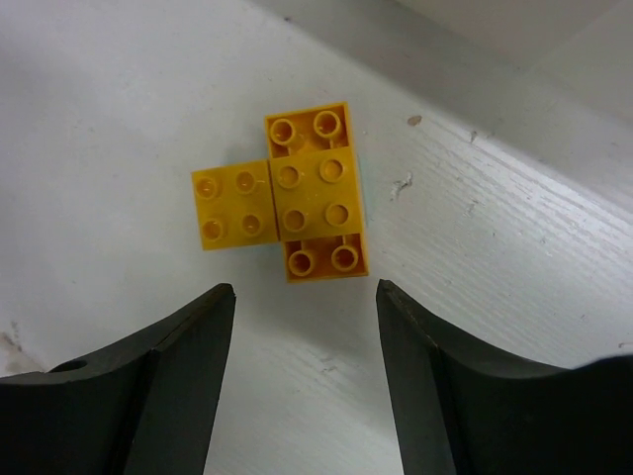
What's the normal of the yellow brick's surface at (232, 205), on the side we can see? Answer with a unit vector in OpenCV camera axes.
[-0.17, 0.08, -0.98]
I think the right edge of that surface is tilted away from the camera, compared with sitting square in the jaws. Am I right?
No
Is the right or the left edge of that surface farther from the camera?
Left
